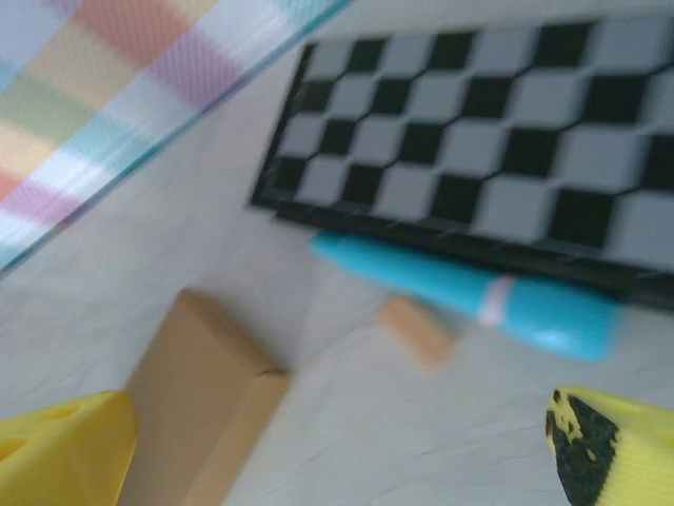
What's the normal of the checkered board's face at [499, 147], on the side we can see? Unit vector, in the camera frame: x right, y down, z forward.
[-0.49, -0.25, -0.84]

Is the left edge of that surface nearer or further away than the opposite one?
further away

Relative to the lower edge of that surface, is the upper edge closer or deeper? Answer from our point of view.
deeper

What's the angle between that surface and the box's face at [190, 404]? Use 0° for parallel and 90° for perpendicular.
0°

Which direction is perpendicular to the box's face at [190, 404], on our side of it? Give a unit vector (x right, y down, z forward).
[-0.49, -0.25, -0.84]

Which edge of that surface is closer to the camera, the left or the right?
the right edge

